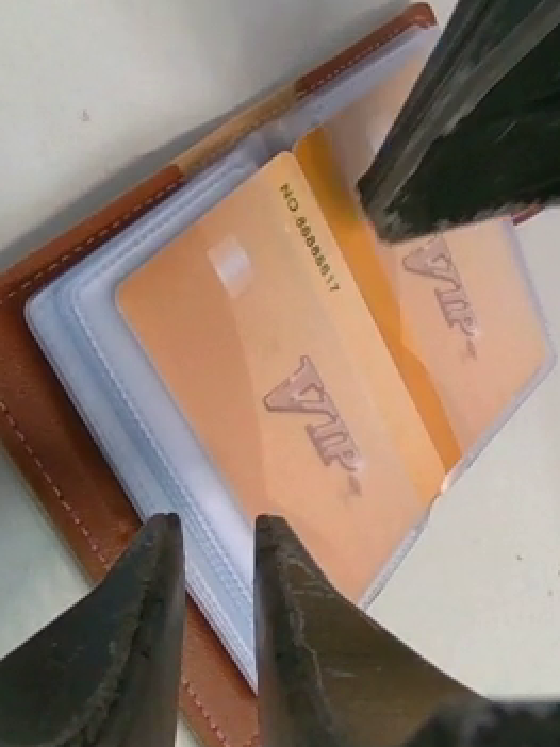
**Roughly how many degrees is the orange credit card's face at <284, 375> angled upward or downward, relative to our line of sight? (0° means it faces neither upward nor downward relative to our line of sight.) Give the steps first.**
Normal (right, down, forward): [0.69, -0.06, -0.72]
Result: Up by 5°.

